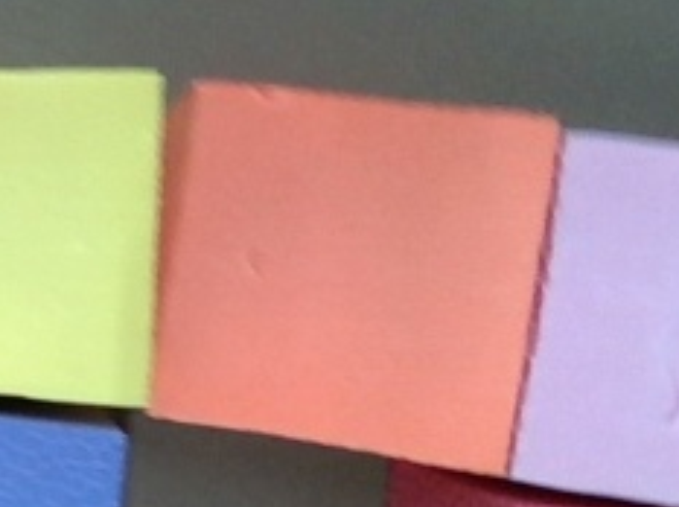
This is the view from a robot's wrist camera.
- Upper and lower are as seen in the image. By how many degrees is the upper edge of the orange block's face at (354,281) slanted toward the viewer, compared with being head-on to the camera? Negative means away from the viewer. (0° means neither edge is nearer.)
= 0
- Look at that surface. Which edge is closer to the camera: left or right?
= left
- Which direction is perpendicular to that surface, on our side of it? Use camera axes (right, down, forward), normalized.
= x=0.26, y=-0.03, z=-0.96
